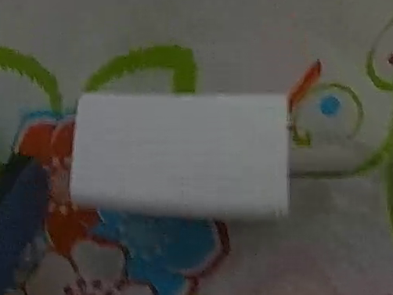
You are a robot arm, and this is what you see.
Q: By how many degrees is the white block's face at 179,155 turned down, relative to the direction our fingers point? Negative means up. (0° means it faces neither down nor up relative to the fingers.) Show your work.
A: Normal (right, down, forward): [-0.16, -0.11, -0.98]
Fingers: [0.05, -0.49, 0.87]
Result: -35
